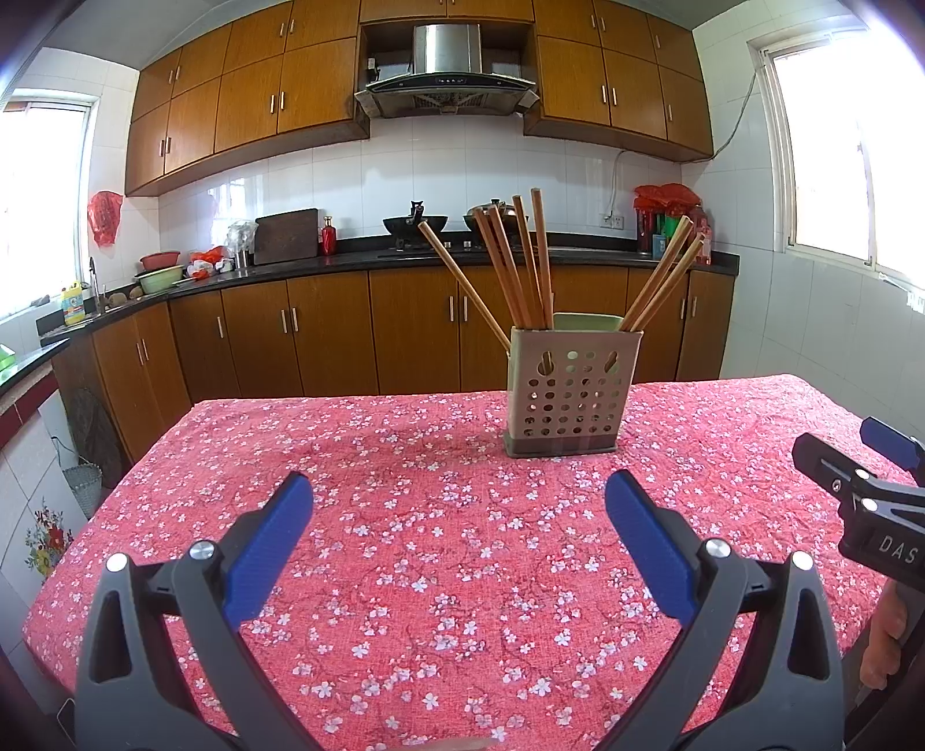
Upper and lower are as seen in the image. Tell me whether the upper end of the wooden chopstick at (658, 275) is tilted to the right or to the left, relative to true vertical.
right
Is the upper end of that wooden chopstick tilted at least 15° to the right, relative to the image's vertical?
yes
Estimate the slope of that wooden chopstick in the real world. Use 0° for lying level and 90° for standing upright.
63°
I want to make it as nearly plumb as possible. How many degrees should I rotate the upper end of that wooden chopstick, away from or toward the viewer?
turn it away from the viewer by 7°
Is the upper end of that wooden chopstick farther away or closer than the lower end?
closer
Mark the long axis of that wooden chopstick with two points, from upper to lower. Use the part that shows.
(690, 218) and (622, 331)
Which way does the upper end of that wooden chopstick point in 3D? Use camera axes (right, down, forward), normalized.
(0.31, -0.70, -0.64)
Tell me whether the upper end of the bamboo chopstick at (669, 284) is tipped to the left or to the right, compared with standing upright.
right
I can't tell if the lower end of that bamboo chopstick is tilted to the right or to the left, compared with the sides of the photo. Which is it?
left
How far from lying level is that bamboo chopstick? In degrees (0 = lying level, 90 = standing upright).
60°
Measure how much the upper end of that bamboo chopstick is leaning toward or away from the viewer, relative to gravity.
0°
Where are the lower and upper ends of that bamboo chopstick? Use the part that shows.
(633, 332) and (703, 235)
